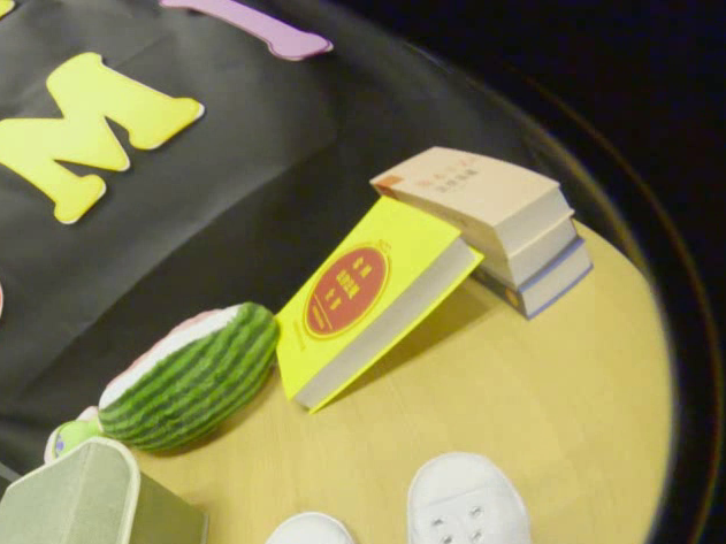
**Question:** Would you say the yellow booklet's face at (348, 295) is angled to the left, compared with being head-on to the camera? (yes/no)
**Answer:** Yes.

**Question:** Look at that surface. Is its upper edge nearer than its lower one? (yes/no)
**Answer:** No.

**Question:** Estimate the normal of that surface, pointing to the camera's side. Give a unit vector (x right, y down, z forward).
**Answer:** (-0.67, -0.52, -0.53)

